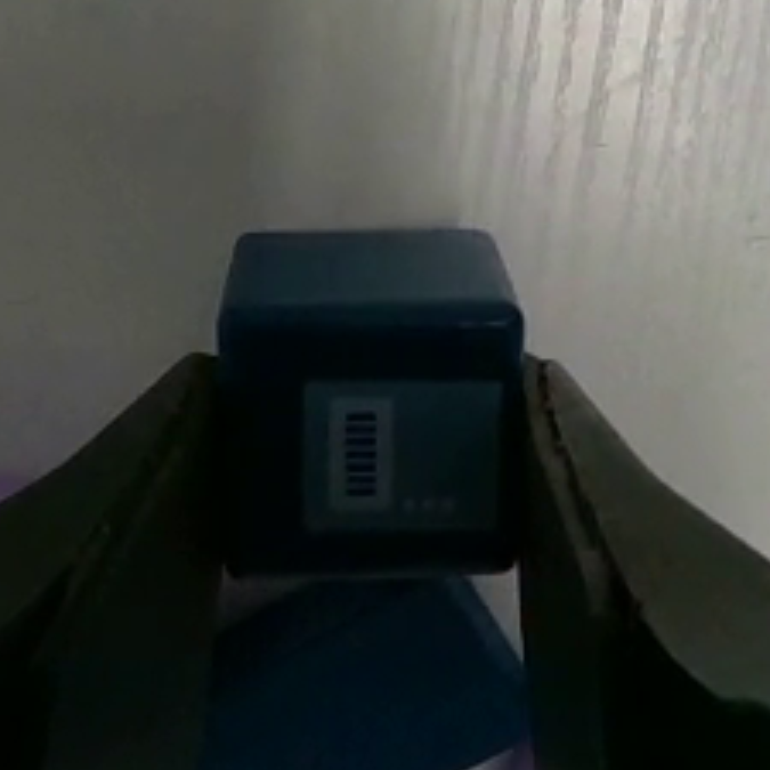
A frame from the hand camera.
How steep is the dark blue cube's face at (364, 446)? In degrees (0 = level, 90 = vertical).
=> 4°.
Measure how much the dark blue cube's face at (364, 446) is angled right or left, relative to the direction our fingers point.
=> Right by 4°.
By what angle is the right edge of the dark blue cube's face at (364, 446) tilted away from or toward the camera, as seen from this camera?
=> 0°.
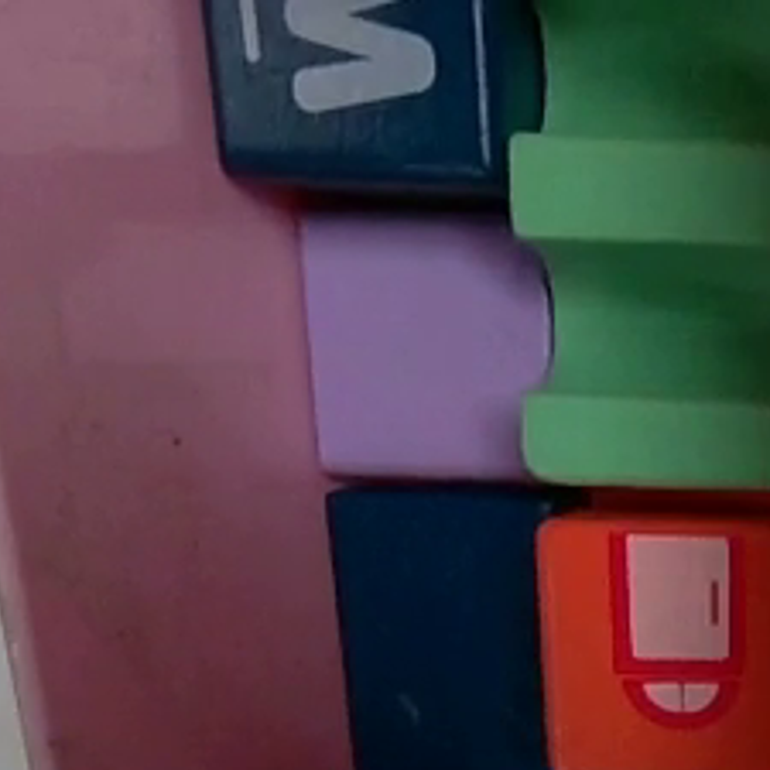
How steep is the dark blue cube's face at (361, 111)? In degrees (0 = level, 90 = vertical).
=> 23°.
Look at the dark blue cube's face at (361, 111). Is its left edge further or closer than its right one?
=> Further.
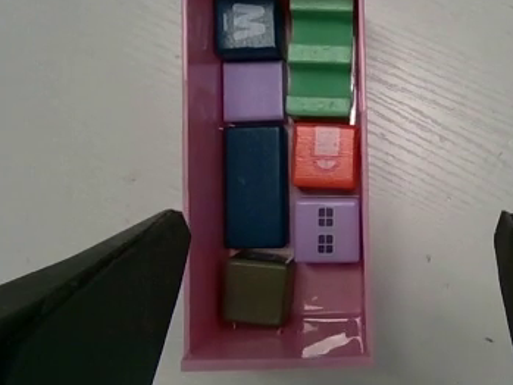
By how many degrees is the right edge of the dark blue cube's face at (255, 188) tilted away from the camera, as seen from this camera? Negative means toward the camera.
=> -12
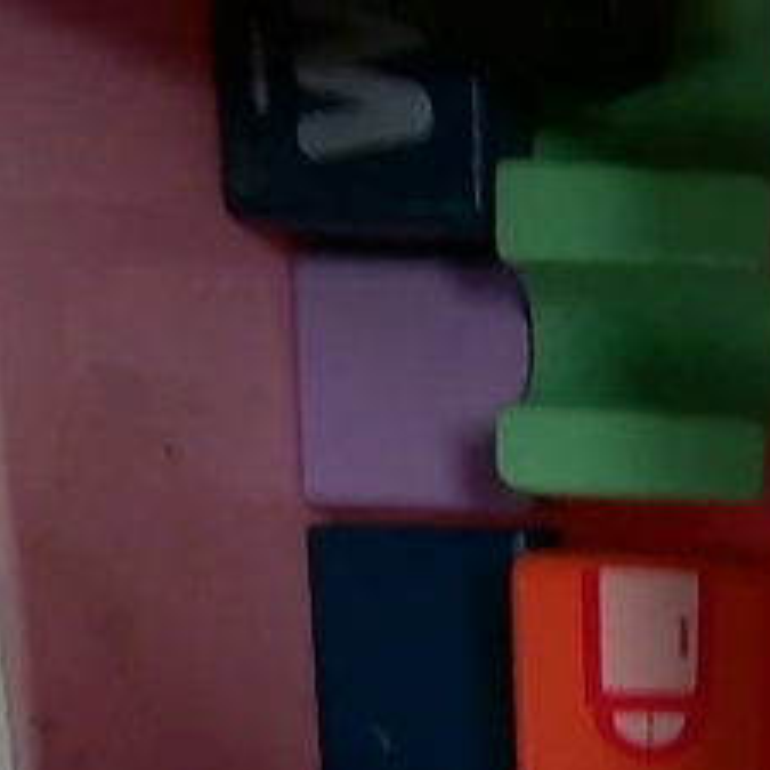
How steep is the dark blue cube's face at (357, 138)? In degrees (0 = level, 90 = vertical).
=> 24°.
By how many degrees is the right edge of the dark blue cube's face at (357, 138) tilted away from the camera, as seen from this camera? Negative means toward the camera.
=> -24
